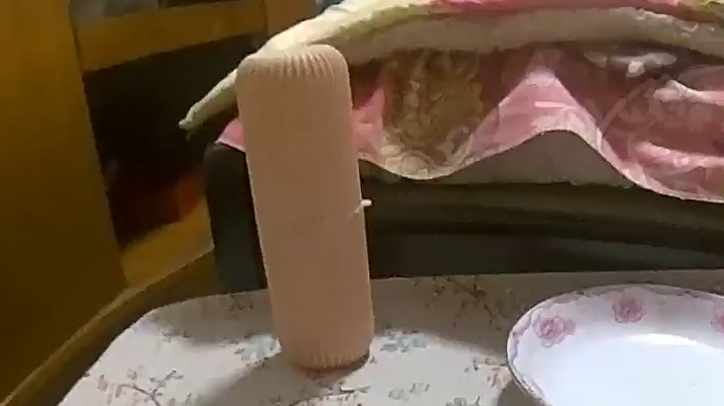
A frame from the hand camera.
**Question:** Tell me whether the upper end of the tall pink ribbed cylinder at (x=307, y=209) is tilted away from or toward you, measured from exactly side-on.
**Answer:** toward

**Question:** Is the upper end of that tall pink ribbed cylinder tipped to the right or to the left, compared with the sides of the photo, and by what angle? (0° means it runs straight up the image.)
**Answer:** left by 7°

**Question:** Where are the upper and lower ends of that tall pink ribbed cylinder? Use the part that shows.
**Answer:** (x=287, y=49) and (x=327, y=373)

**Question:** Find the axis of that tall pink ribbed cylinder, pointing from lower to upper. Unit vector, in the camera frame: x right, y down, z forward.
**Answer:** [-0.08, -0.95, -0.30]

